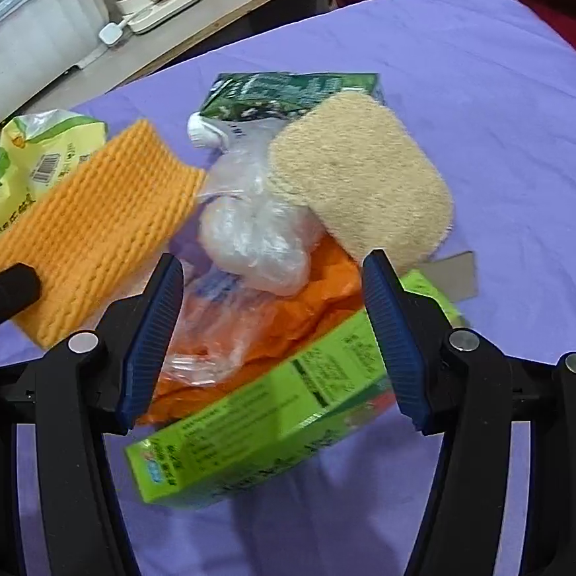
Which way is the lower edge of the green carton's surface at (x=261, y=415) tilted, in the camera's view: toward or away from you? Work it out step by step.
Normal (right, down, forward): (-0.26, -0.43, -0.86)
Result: Toward me

